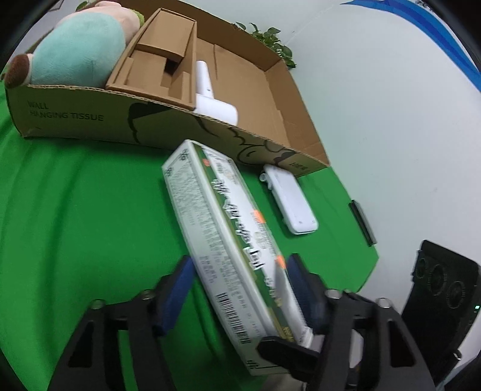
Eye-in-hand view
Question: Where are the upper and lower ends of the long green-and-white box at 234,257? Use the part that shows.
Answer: 186,140 and 289,369

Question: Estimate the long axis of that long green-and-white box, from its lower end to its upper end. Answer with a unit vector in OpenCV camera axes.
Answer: (-0.41, -0.84, 0.36)

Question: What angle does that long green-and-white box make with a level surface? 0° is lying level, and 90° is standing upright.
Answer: 0°

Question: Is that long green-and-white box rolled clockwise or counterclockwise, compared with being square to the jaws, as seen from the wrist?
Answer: CCW

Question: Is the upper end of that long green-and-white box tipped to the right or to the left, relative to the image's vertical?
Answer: left

